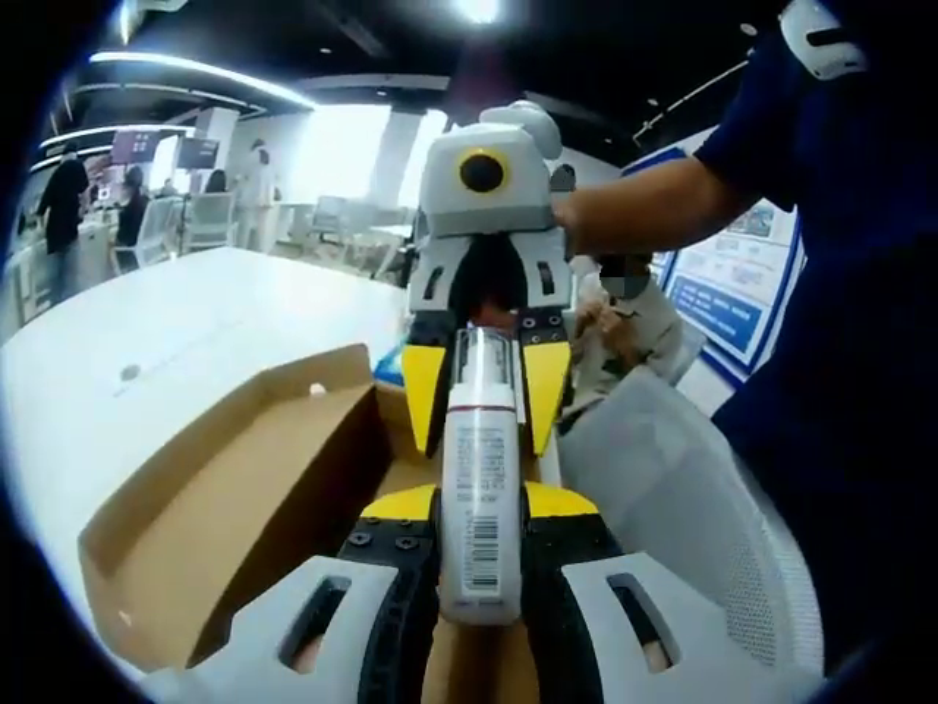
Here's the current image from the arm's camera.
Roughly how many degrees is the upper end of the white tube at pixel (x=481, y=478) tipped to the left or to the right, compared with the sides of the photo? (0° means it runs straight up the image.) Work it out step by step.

Ends: upper (x=483, y=329); lower (x=478, y=624)
Result: 1° right

